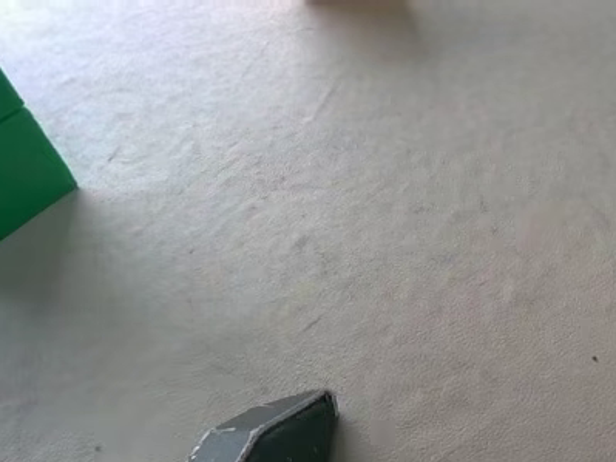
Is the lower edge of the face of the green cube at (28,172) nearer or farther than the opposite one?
farther
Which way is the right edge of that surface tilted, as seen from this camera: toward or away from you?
away from me
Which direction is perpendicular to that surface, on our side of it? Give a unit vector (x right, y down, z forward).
x=0.74, y=0.38, z=-0.55
